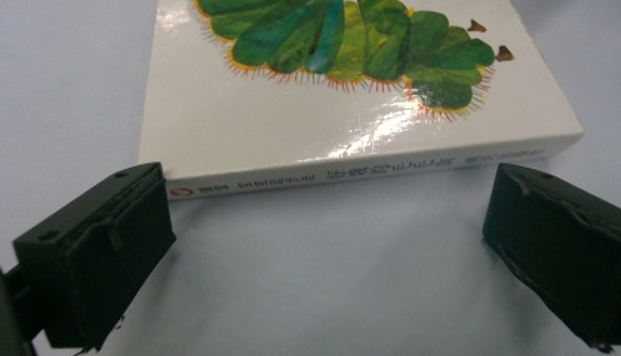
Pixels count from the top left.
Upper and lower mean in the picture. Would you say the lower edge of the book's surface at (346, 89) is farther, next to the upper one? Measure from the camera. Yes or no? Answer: No.
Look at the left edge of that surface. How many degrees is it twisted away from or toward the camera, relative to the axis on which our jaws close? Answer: 2 deg away from the camera.
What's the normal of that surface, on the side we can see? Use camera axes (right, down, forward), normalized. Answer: (-0.02, -0.38, -0.93)
